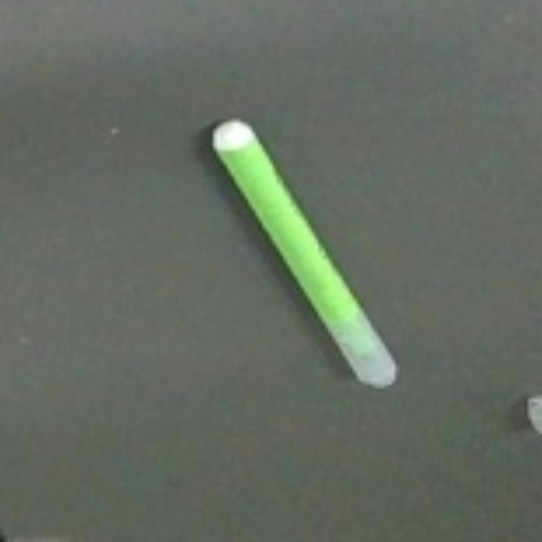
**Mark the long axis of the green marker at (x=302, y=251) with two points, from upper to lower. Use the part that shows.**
(x=224, y=126) and (x=387, y=386)

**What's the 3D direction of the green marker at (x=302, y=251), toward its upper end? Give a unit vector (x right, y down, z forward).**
[-0.39, -0.71, -0.59]

